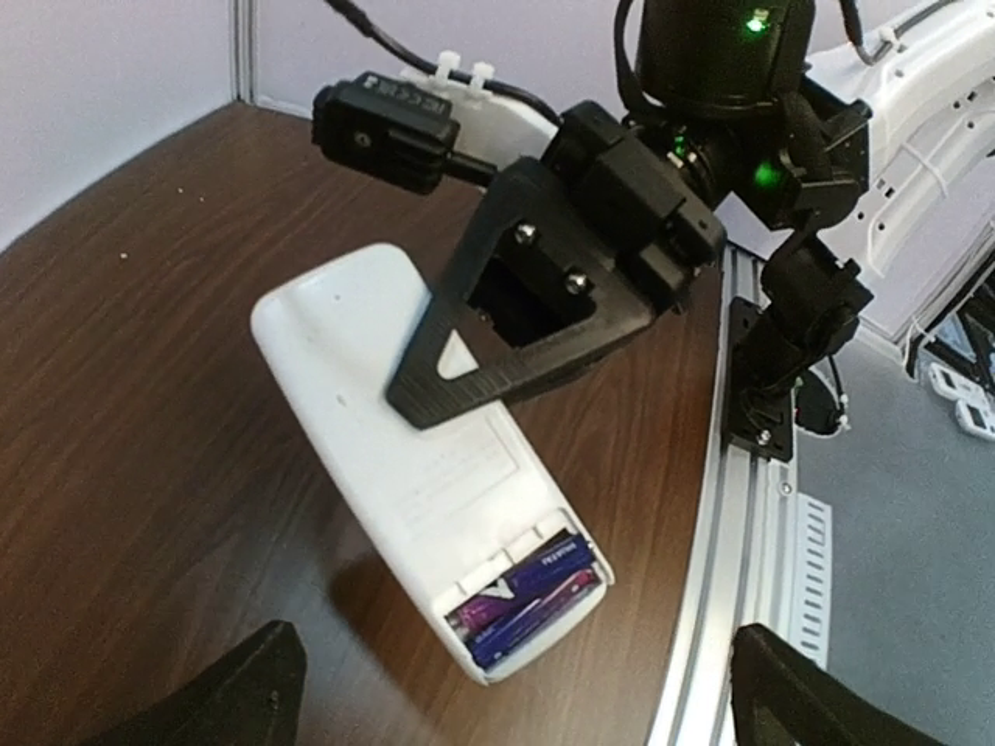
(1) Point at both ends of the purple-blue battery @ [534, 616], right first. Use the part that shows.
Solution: [596, 573] and [472, 657]
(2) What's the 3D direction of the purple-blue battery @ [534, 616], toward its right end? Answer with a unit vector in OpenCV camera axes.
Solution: x=0.83, y=-0.43, z=0.37
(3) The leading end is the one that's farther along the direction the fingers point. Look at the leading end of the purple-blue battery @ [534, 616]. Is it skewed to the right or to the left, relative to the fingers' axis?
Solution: Right.
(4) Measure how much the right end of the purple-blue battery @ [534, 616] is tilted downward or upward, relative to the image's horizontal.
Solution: Up by 34°.
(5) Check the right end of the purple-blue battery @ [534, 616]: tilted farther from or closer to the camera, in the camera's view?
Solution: Farther.
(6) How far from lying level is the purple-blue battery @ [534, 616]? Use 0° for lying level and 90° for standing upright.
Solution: 9°.
